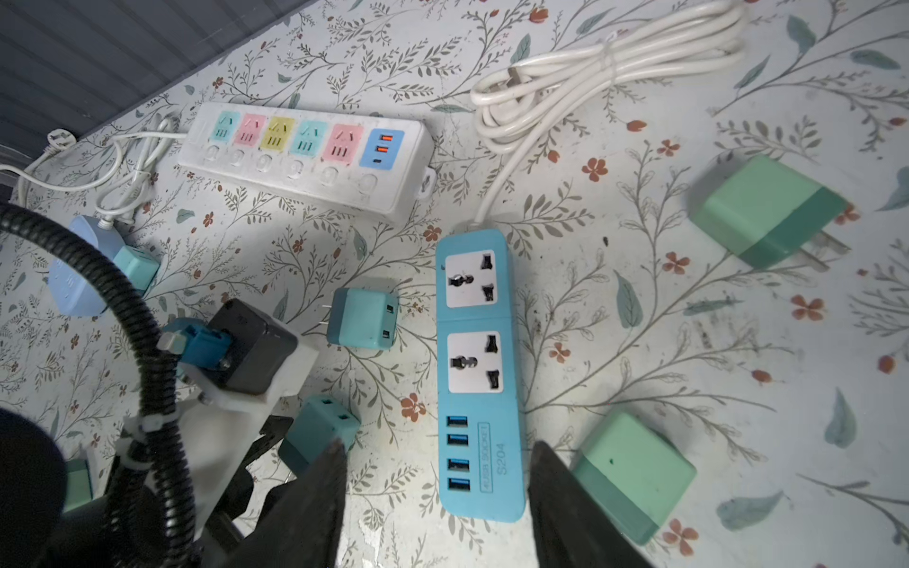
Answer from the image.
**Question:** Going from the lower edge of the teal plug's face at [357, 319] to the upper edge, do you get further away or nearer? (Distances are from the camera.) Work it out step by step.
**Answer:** Normal (right, down, forward): x=-0.24, y=-0.23, z=-0.94
Result: further away

